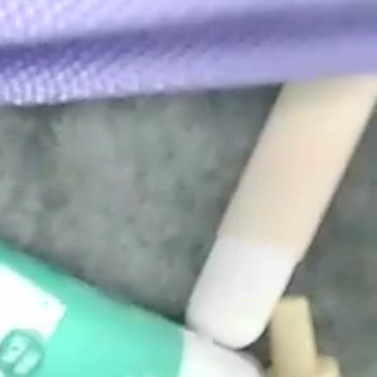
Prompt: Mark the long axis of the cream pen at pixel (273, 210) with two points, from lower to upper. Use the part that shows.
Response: (214, 341) and (337, 65)

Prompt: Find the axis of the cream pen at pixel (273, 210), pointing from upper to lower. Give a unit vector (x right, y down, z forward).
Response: (-0.34, 0.93, -0.16)

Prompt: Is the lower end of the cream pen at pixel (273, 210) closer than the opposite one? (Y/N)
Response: Y

